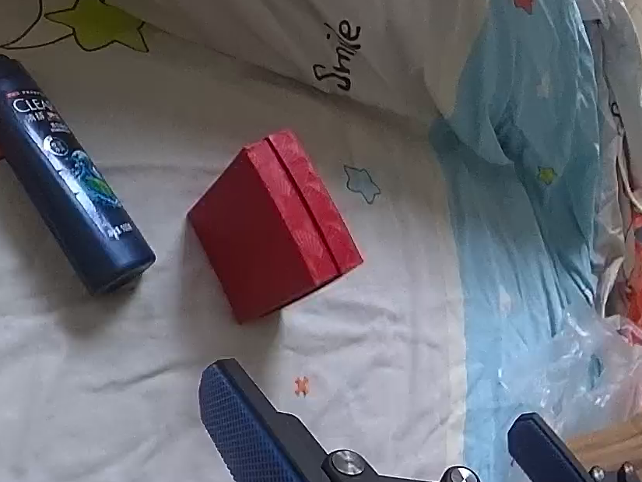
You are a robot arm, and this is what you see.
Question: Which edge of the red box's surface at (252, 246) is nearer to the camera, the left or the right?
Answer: right

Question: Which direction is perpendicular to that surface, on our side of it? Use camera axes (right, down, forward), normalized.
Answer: x=-0.62, y=0.30, z=-0.73

